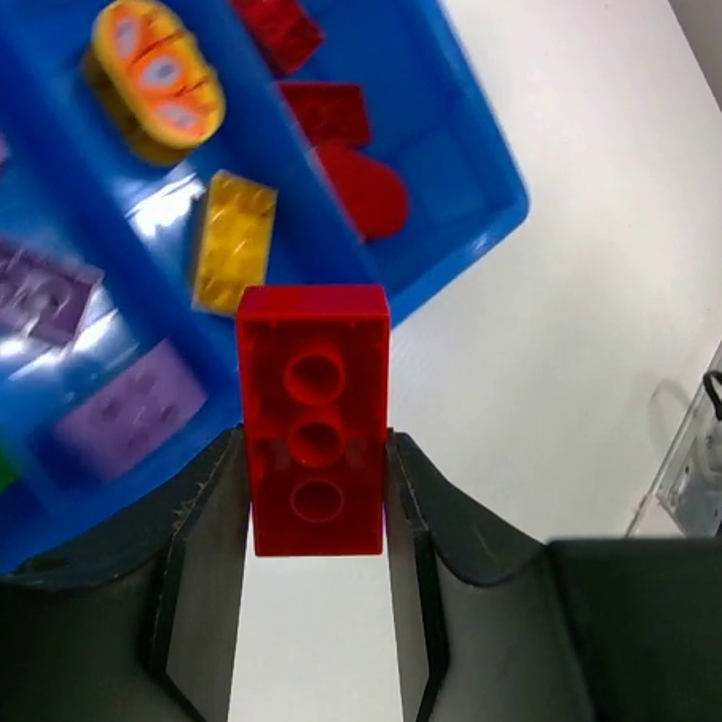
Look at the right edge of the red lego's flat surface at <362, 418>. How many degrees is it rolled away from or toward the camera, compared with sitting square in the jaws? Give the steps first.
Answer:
Normal (right, down, forward): (0.06, 0.42, -0.91)
Line between the fingertips: (1.00, -0.01, 0.03)
Result: away by 2 degrees
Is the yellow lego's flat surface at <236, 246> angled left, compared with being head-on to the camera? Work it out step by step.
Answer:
Normal (right, down, forward): (0.52, -0.02, -0.85)
Result: no
